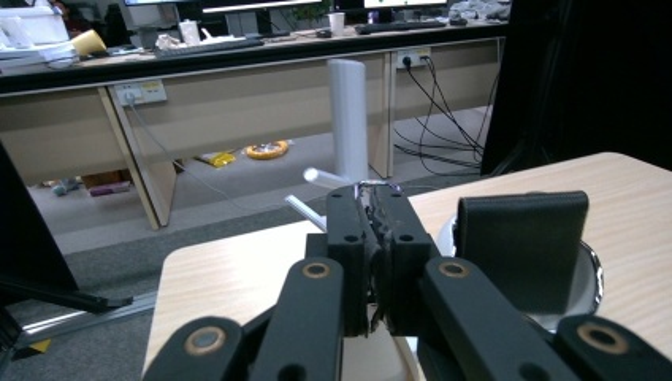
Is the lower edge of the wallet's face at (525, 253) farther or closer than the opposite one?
Farther.
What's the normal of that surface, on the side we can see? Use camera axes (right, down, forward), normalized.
(-0.05, 0.25, -0.97)
